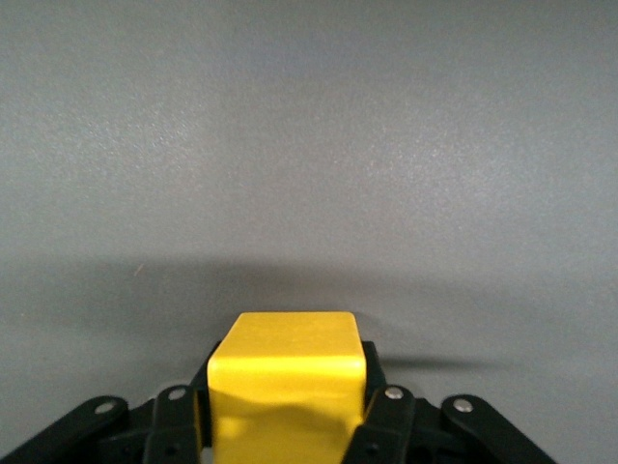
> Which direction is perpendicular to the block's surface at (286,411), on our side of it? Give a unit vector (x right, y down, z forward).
(0.00, 0.10, -1.00)
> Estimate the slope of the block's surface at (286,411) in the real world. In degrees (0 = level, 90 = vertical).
4°
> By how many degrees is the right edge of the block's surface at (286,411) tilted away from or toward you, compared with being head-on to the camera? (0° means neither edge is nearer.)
4° toward me
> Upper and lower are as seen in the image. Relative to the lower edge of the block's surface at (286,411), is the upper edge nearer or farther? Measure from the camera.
nearer
